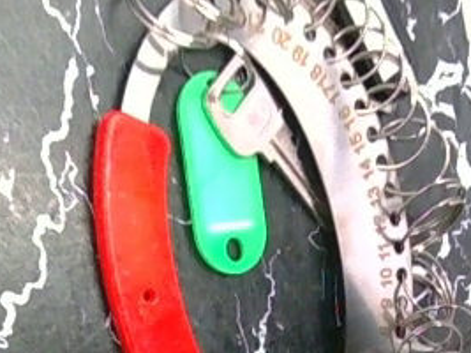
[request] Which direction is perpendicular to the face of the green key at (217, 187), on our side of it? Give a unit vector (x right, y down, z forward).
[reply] (0.60, -0.17, -0.78)
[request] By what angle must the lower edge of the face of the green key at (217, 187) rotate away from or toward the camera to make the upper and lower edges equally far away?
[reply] turn it away from the camera by 12 deg
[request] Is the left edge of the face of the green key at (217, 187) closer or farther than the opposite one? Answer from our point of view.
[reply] closer
